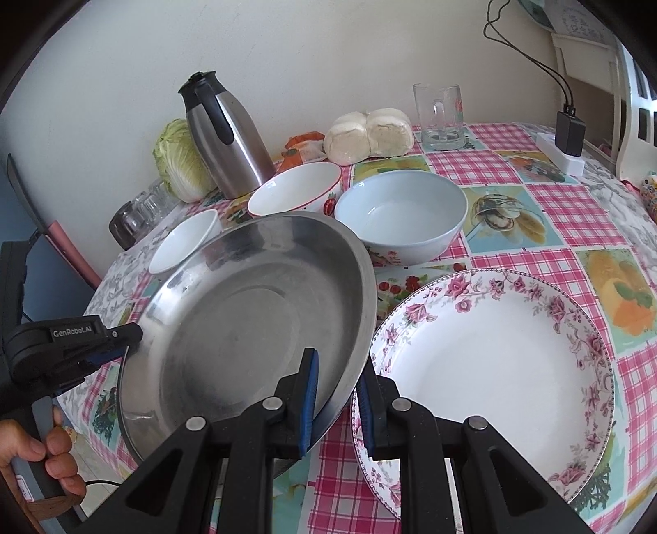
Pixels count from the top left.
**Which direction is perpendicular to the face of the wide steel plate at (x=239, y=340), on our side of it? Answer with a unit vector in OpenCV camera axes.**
x=-0.24, y=-0.65, z=-0.73

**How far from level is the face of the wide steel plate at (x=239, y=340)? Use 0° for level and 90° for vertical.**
5 degrees.

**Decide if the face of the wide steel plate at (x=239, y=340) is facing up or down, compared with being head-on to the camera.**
Up.

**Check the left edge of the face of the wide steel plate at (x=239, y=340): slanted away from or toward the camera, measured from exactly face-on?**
Away.

